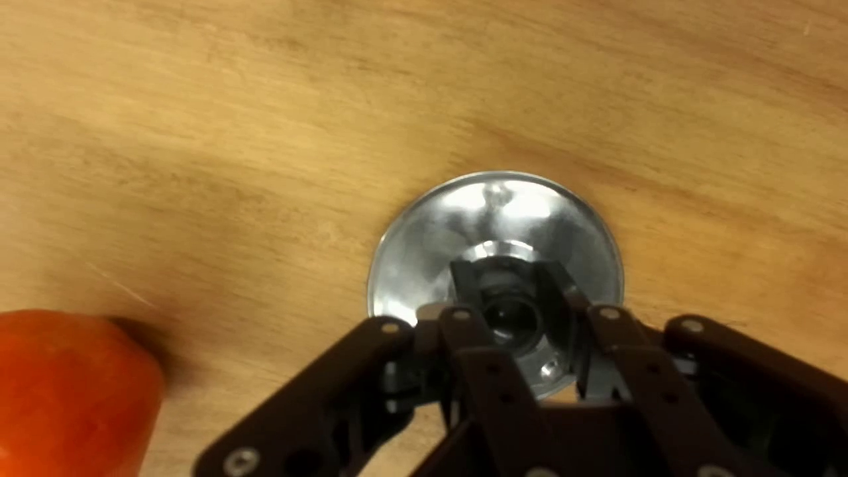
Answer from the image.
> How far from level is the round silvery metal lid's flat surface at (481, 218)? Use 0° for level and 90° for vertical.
3°.
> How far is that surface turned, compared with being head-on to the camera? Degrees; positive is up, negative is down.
-12
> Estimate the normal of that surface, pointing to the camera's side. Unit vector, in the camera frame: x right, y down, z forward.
(-0.04, 0.24, -0.97)
